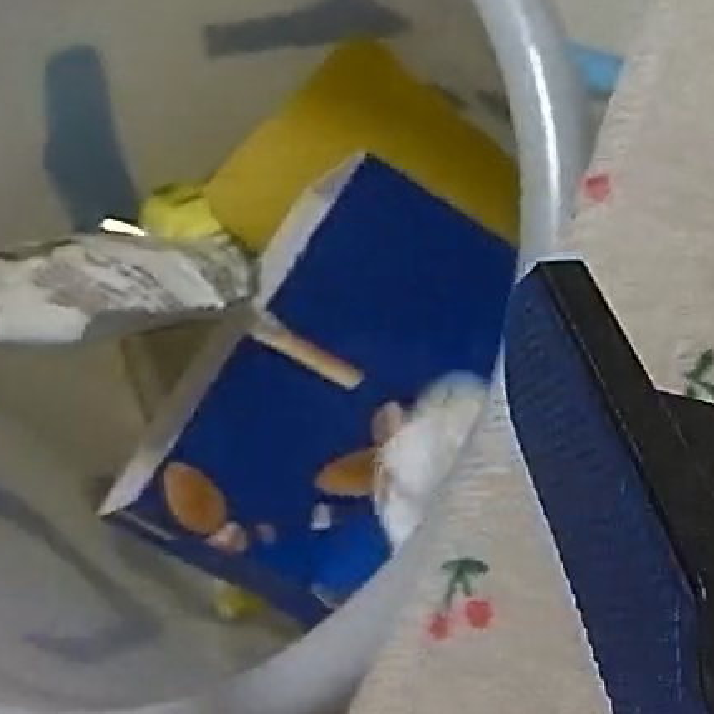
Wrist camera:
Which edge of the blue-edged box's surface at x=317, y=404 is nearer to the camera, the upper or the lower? The upper edge
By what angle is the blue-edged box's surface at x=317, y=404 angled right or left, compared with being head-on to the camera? Right by 17°
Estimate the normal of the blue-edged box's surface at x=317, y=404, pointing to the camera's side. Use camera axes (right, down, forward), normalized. [0.30, 0.26, -0.92]
